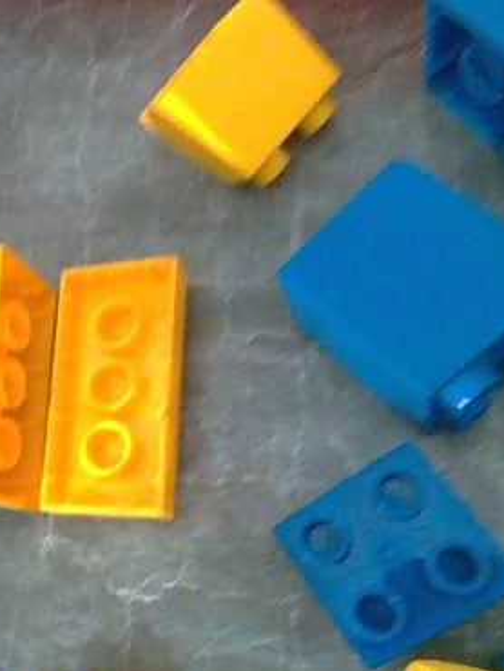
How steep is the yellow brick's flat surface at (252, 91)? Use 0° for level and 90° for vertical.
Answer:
42 degrees
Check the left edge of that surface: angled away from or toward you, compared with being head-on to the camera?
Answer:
Toward
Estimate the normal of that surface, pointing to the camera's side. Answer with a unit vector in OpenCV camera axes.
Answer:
x=0.34, y=0.14, z=-0.93
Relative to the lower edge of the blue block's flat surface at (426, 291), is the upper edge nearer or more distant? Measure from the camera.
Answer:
More distant
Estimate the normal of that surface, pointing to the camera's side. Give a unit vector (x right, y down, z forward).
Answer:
x=-0.21, y=-0.33, z=-0.92
